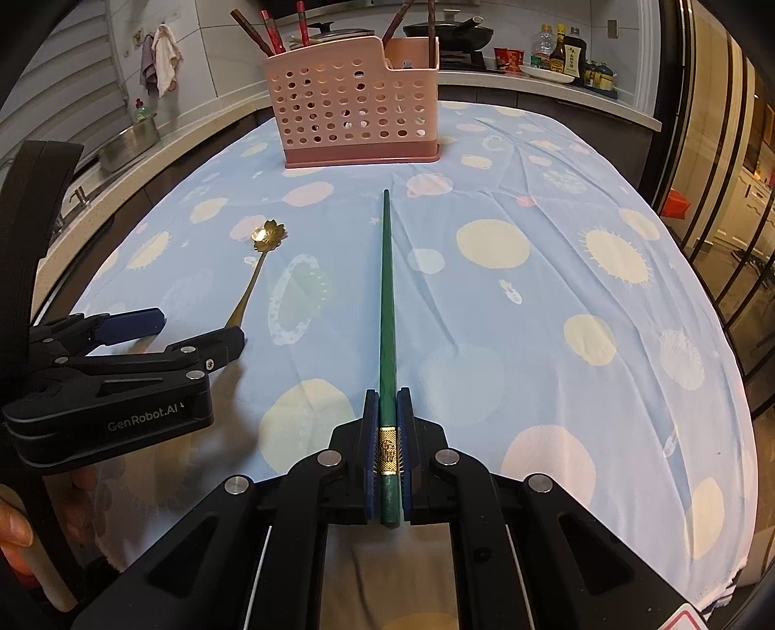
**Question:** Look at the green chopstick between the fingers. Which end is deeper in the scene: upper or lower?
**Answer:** Upper

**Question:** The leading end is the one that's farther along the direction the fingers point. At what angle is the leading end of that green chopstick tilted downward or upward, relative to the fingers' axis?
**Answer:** 32° up

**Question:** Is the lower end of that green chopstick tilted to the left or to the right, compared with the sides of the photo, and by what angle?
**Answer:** 0°

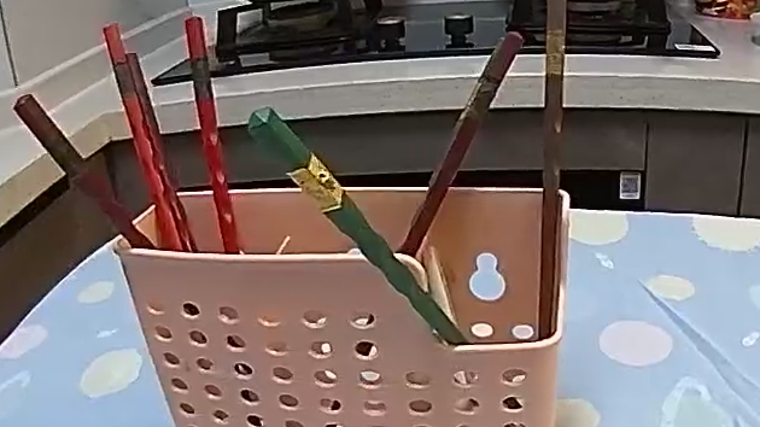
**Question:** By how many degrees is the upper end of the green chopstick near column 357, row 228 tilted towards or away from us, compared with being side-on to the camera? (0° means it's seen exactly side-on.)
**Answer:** 46° towards

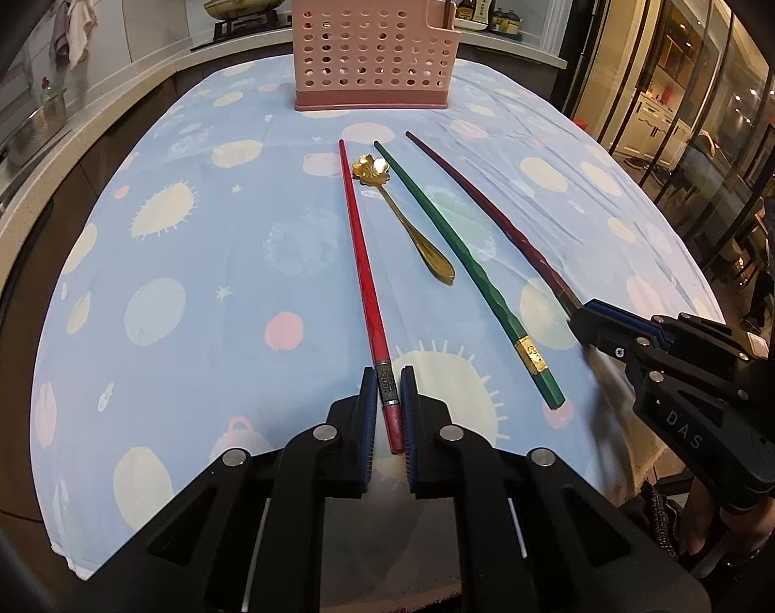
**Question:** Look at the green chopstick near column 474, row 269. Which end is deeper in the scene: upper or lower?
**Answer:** Upper

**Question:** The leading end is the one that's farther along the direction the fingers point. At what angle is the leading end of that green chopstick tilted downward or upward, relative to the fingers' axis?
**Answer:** 42° up

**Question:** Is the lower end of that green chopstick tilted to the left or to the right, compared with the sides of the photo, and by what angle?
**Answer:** 35° right

